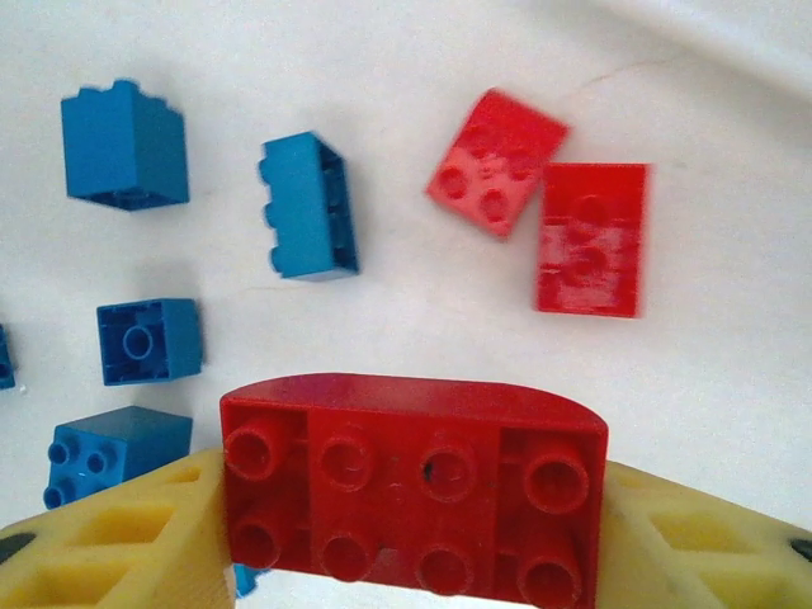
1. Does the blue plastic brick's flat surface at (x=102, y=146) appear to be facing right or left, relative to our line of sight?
left
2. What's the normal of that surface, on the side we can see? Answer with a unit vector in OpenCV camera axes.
x=-0.21, y=-0.01, z=-0.98
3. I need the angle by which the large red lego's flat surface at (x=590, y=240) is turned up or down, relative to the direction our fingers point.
26 degrees up
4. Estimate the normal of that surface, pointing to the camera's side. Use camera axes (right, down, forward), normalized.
x=-0.26, y=0.00, z=-0.97
